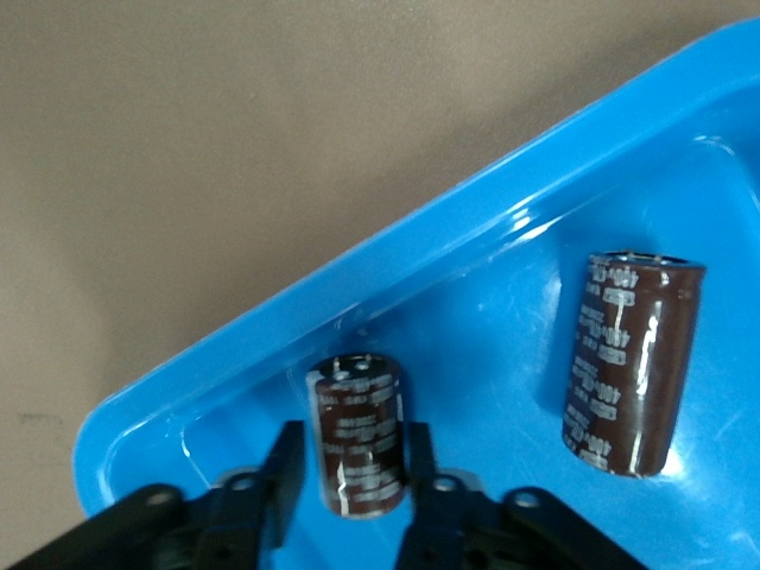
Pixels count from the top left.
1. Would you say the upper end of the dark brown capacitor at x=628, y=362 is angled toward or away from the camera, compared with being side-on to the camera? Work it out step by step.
Ends: upper x=648, y=254; lower x=607, y=471
Axis, lower to upper (right, down, forward): [0.05, -0.97, -0.22]
Result: Toward.
